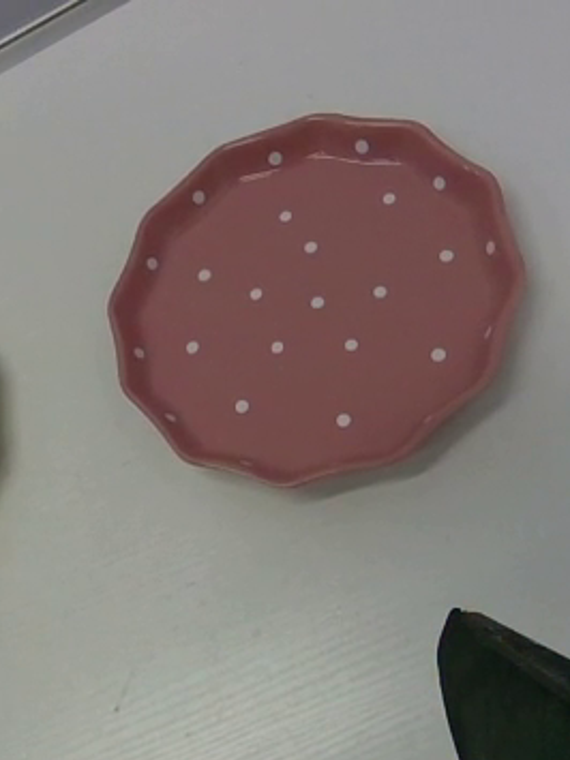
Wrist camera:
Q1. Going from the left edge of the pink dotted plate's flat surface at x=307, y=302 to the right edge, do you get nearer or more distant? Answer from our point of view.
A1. nearer

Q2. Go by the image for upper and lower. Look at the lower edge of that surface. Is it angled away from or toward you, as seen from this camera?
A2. toward

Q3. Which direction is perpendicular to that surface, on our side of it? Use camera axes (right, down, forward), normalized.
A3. x=-0.21, y=-0.40, z=-0.89

